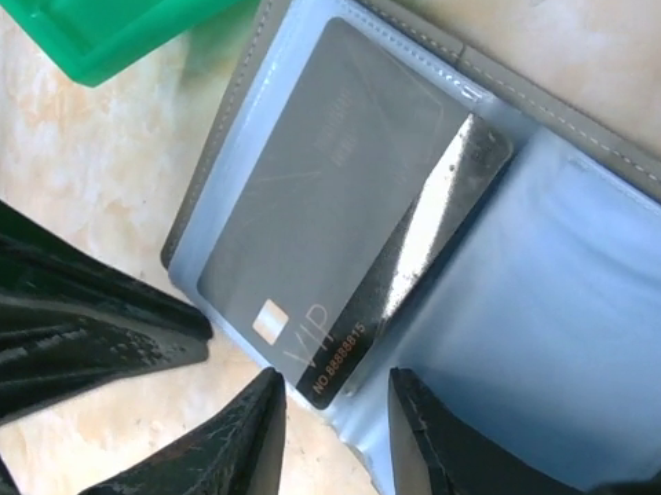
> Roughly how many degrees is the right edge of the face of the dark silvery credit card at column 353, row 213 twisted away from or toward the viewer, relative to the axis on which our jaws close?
toward by 33 degrees
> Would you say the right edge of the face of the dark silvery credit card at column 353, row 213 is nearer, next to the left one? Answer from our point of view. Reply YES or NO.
YES
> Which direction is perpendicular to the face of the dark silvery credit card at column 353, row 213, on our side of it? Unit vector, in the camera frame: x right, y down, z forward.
(-0.57, 0.02, -0.82)
